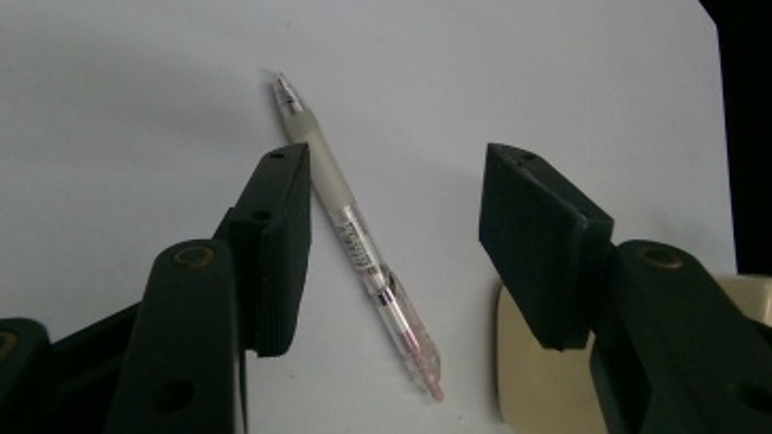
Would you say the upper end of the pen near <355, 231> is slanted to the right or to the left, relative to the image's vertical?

left

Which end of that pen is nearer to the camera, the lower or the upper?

upper

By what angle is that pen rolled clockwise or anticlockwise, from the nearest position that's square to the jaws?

26° anticlockwise

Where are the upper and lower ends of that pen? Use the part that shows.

<274, 72> and <441, 400>

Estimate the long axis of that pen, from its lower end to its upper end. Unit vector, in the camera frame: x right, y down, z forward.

x=-0.42, y=-0.86, z=-0.29

